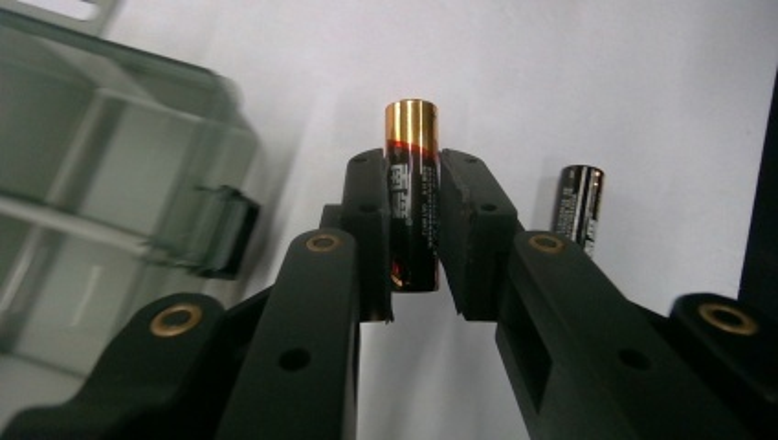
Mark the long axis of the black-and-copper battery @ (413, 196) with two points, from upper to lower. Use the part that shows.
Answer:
(413, 99) and (414, 290)
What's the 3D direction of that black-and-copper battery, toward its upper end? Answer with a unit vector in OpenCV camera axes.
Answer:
x=-0.01, y=-1.00, z=-0.03
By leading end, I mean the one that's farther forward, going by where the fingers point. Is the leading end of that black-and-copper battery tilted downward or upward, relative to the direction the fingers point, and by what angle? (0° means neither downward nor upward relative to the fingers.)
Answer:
Upward by 74°.
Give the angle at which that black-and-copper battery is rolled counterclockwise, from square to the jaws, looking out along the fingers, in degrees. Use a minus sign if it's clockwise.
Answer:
0
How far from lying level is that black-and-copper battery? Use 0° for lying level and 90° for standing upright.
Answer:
12°.
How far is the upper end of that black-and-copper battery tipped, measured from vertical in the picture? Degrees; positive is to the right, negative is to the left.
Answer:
0
